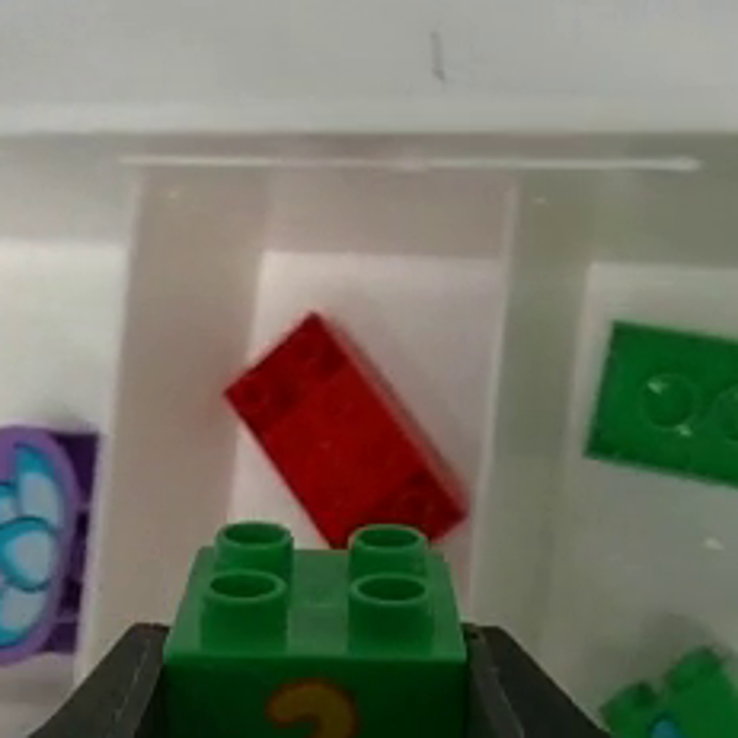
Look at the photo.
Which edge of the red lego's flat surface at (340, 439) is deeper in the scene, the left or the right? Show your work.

Normal (right, down, forward): (-0.34, -0.15, -0.93)
Result: The left edge.

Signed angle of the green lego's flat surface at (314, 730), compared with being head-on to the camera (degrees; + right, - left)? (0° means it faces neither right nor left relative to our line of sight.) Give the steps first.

Normal (right, down, forward): (0.03, 0.23, -0.97)
Result: 0

